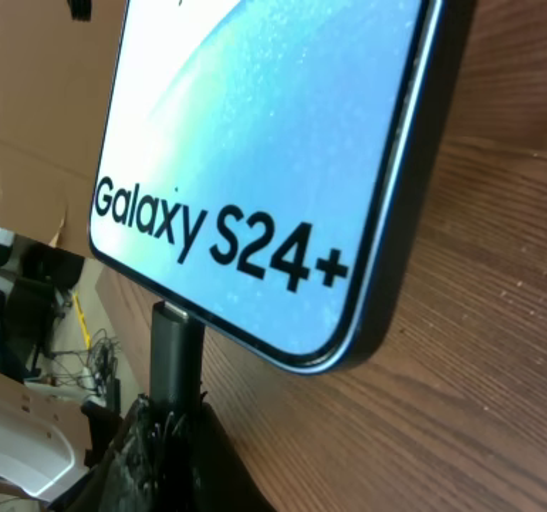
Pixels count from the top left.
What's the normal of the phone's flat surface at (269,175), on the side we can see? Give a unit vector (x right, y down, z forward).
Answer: x=-0.65, y=-0.09, z=-0.75
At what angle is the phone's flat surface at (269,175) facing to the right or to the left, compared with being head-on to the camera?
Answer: To the left by 42°.
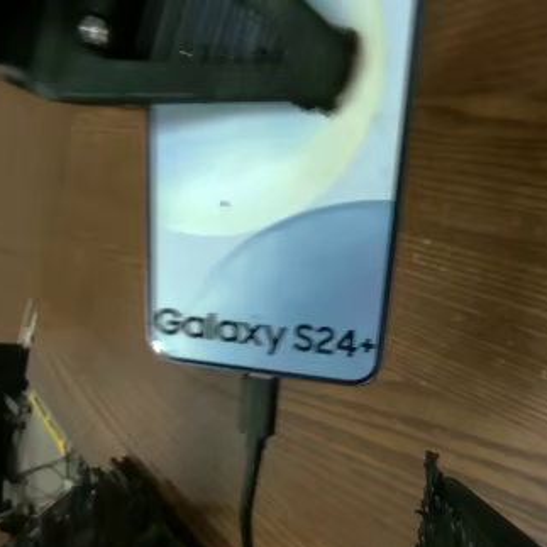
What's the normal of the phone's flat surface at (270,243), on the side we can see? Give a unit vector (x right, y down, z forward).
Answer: x=-0.24, y=0.12, z=-0.96
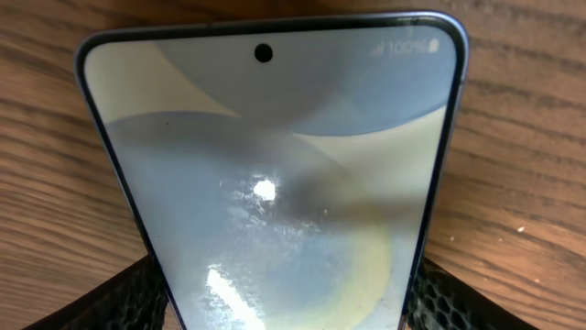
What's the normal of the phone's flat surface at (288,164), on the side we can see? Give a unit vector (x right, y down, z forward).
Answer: x=-0.01, y=0.48, z=-0.87
